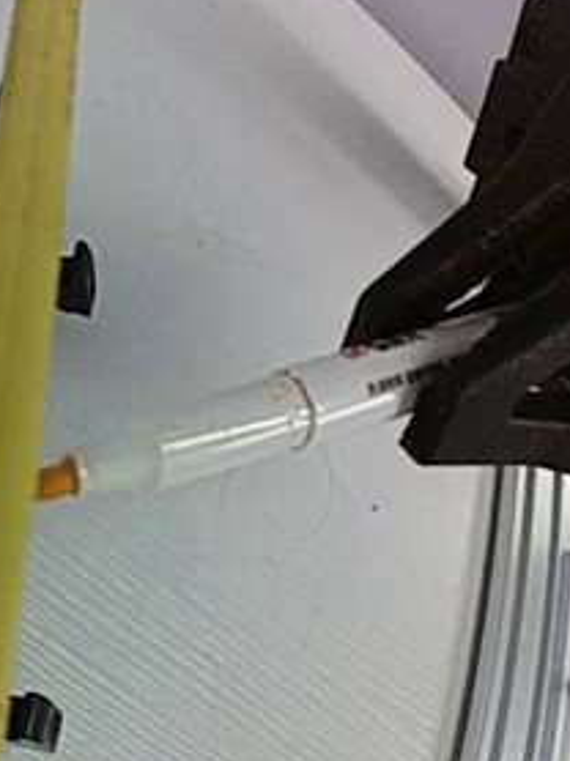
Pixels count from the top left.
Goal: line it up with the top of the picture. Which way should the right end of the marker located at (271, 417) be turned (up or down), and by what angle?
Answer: turn it 19 degrees down
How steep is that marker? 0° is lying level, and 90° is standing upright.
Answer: 18 degrees
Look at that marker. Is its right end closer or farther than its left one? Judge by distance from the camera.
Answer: farther
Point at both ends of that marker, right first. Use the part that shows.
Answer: (503, 333) and (38, 497)
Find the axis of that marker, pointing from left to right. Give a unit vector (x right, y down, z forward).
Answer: [0.79, -0.26, 0.55]
